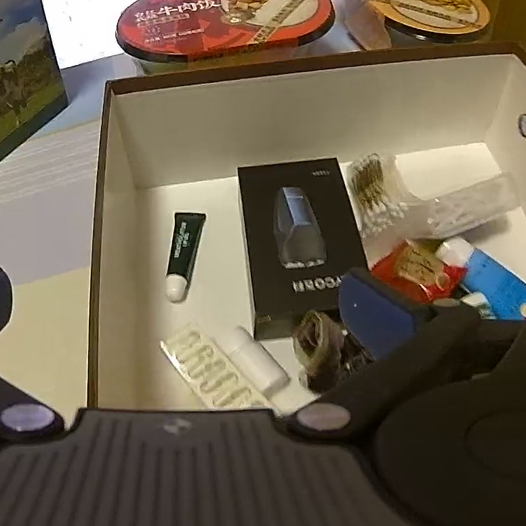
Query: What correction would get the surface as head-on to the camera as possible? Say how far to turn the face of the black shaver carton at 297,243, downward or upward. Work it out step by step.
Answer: Normal (right, down, forward): x=0.01, y=-0.53, z=-0.85
Result: Turn it downward by 35 degrees.
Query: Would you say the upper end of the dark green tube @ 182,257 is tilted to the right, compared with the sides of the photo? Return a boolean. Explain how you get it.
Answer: Ends: upper 191,211; lower 174,303
Result: True
